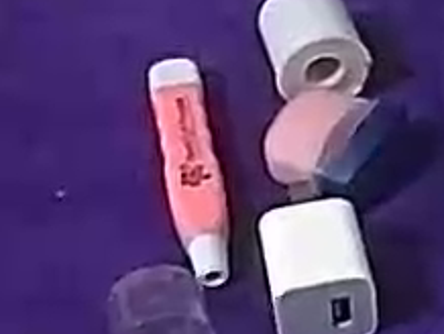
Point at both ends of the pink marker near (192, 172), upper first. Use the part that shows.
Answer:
(168, 58) and (216, 285)
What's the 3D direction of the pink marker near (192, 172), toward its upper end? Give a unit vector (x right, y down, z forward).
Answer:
x=-0.17, y=-0.71, z=0.68
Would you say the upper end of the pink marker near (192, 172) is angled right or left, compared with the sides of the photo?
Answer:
Left
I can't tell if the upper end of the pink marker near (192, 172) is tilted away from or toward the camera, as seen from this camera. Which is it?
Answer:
Away from the camera
